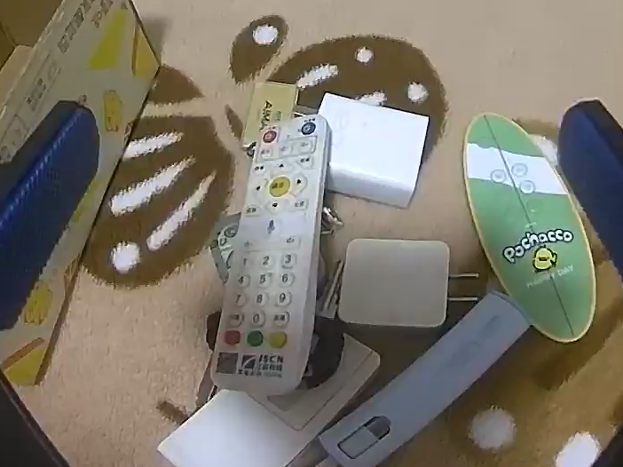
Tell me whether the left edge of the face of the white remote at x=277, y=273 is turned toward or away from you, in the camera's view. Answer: away from me
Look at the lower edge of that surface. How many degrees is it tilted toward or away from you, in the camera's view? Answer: 25° toward me
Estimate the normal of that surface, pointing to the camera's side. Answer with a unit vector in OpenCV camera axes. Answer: [-0.45, -0.42, -0.79]
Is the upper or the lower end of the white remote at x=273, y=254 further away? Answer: the upper end
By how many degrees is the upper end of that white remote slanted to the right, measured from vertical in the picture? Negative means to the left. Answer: 8
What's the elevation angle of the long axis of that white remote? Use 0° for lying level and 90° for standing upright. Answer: 3°
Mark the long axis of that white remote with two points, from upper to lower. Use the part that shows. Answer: x=294, y=112 and x=253, y=394
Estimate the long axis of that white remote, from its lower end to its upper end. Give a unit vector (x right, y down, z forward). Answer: [0.10, -0.90, 0.43]
